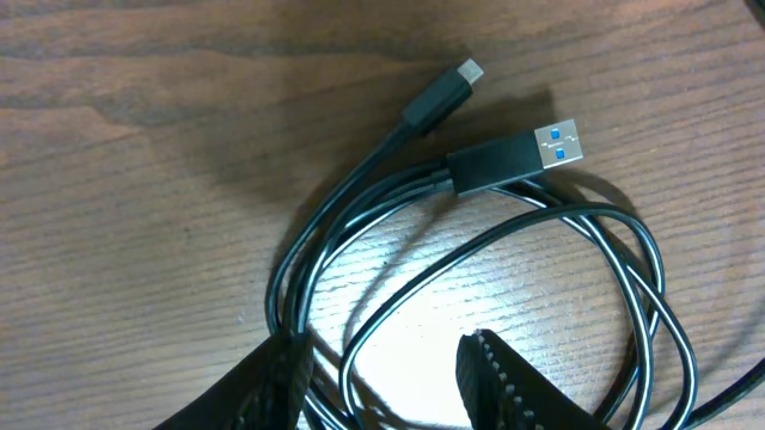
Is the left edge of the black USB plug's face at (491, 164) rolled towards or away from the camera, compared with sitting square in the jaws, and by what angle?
Away from the camera by 5°.

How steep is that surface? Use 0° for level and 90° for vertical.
9°.

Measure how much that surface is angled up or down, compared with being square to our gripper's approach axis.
Up by 20°.

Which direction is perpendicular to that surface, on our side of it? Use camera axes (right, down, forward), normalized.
[-0.09, 0.11, -0.99]

